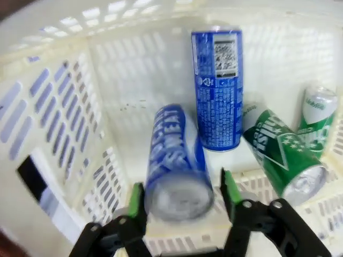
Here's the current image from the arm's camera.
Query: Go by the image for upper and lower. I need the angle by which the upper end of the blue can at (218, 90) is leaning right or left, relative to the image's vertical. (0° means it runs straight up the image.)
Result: 2° left
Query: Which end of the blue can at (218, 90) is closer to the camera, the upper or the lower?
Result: upper
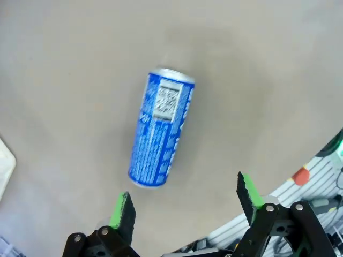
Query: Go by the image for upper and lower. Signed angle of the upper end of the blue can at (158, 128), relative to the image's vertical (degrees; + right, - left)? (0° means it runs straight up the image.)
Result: 14
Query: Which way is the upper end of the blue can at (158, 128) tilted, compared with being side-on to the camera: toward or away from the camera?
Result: toward
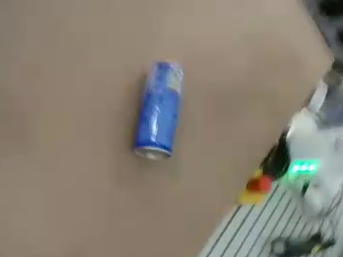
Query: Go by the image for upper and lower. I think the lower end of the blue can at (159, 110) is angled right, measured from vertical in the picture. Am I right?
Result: no
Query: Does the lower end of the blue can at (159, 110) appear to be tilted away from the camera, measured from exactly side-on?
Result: no
